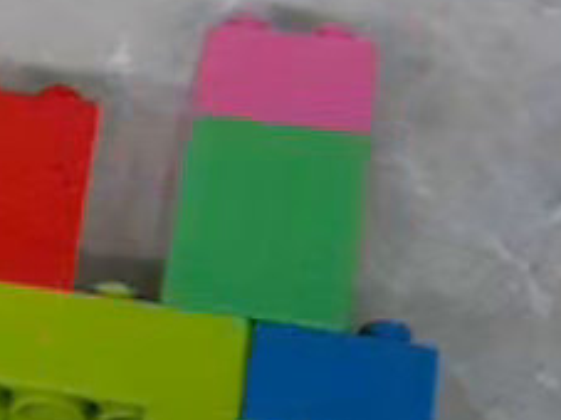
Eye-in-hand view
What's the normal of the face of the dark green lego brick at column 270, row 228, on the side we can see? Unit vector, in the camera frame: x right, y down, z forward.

[0.24, -0.53, -0.82]

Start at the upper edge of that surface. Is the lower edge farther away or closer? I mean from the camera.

Closer.

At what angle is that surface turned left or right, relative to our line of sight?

Right by 16 degrees.

